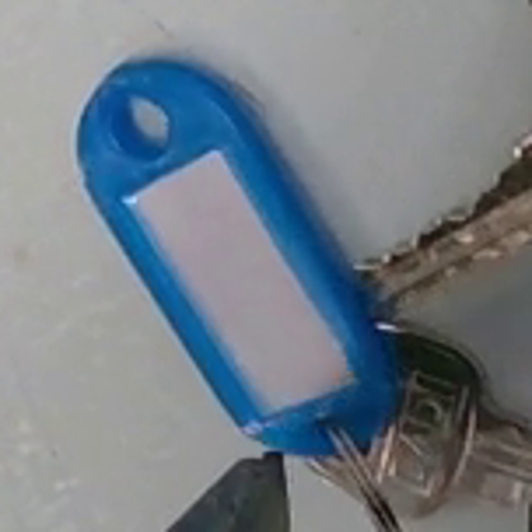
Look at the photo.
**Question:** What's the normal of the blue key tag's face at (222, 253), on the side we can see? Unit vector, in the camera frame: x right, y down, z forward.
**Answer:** x=-0.37, y=0.43, z=-0.82

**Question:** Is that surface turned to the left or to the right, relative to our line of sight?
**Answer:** To the left

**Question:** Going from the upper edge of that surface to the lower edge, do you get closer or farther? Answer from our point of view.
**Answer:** Farther

